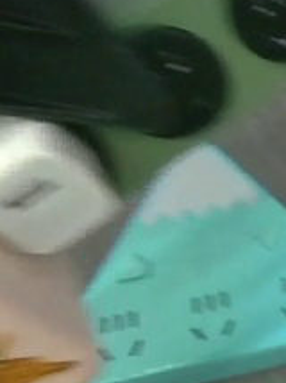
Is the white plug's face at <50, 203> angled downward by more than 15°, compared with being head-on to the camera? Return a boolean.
true

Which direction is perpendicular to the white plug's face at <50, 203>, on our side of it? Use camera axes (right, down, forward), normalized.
x=0.19, y=0.43, z=-0.88

